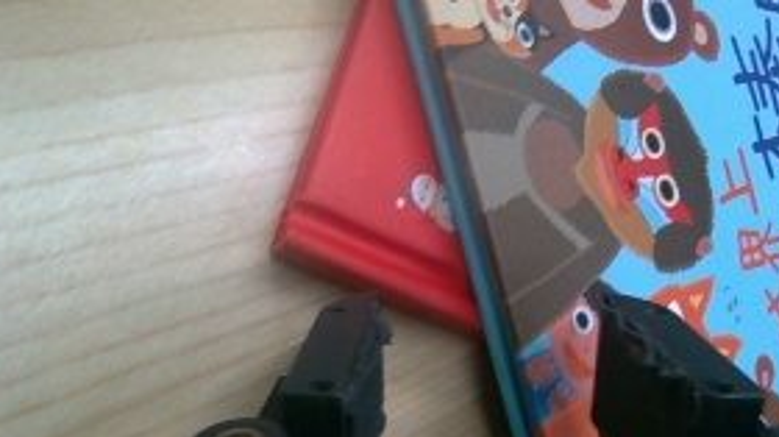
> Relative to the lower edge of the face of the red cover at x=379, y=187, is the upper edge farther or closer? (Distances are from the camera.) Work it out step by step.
Normal (right, down, forward): [0.43, -0.27, -0.86]
Result: Farther
